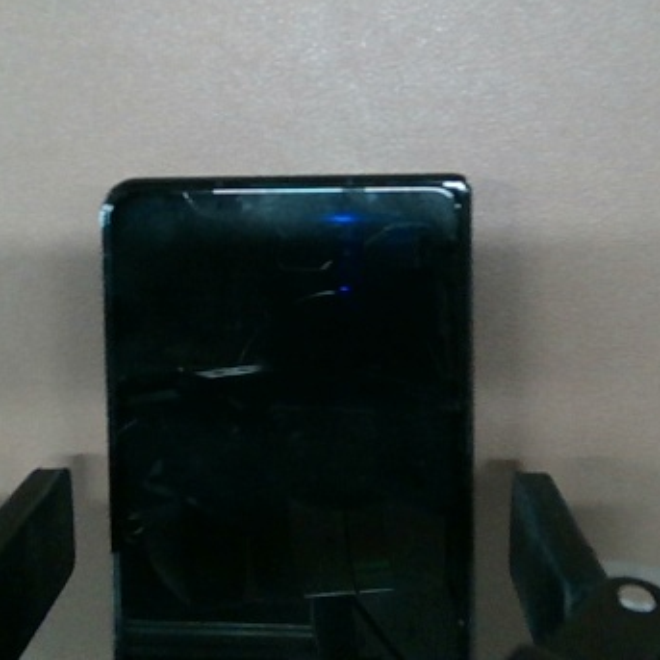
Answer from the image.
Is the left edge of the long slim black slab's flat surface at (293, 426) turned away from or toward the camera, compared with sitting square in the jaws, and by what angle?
Away from the camera by 1°

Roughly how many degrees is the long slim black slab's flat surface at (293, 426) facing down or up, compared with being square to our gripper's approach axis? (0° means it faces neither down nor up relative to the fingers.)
Up by 3°

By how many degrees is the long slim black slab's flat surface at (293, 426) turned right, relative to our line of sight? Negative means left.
-5

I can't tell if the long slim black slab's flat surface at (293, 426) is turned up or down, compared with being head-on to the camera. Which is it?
Down

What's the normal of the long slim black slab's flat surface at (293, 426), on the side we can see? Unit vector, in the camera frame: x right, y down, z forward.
x=-0.03, y=0.21, z=-0.98

